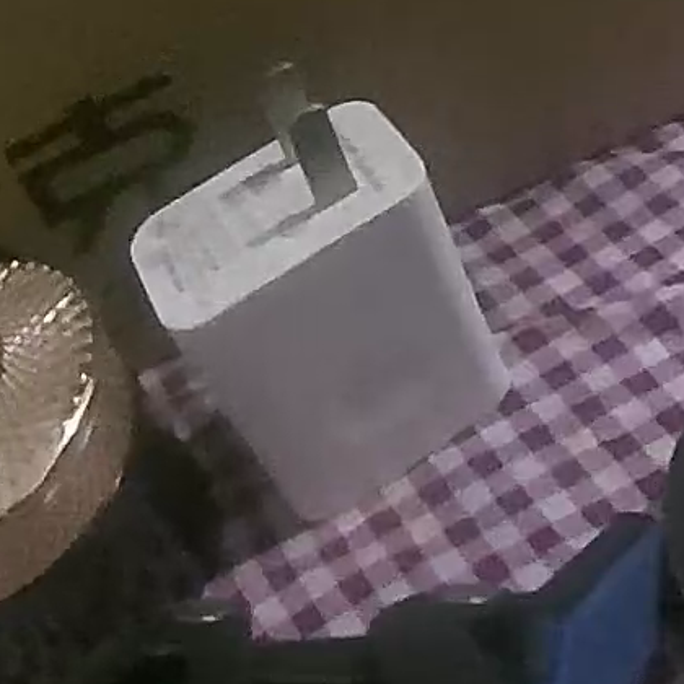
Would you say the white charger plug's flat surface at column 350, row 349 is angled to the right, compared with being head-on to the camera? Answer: Yes.
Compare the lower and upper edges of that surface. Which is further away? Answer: Lower.
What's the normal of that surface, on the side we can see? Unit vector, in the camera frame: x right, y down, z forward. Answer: x=0.33, y=0.57, z=-0.75
